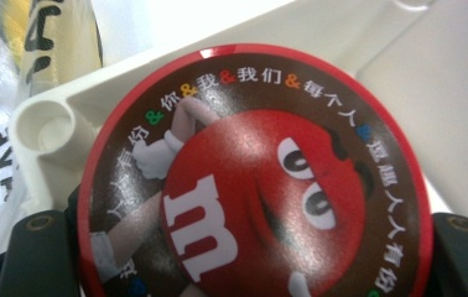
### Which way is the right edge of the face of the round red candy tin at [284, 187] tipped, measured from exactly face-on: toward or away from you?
Away.

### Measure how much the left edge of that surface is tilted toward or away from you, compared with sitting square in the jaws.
1° away.

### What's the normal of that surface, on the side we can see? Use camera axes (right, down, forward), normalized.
x=0.10, y=-0.21, z=-0.97

